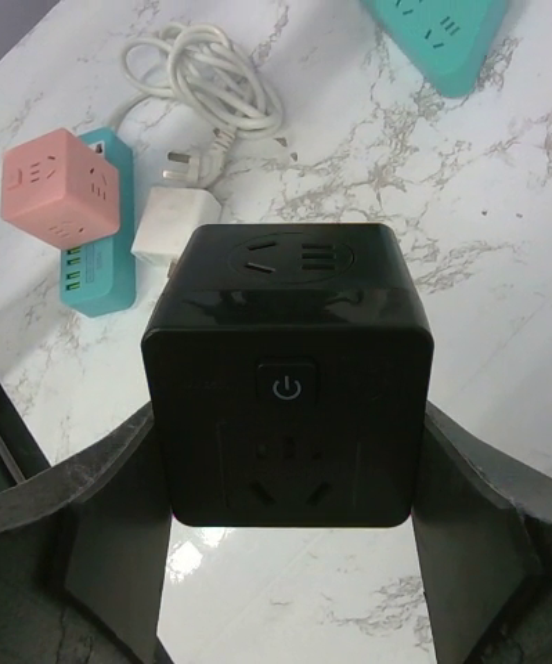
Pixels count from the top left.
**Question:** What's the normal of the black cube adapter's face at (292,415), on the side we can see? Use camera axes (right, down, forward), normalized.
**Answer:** x=-0.04, y=0.50, z=-0.86

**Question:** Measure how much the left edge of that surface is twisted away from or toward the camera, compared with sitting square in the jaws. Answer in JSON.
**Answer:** {"direction": "none", "degrees": 0}

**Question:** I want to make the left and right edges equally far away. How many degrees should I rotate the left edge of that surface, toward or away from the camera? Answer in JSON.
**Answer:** {"turn": "toward", "degrees": 1}

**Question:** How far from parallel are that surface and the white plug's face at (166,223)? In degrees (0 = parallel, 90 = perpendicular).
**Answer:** 49 degrees.

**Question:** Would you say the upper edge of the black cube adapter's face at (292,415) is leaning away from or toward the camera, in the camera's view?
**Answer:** Toward.

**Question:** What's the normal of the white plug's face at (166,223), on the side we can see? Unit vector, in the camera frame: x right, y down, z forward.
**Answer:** x=-0.31, y=-0.29, z=-0.91

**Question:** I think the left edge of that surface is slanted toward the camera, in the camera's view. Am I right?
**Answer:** No.

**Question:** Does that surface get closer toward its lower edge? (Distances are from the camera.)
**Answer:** Yes.

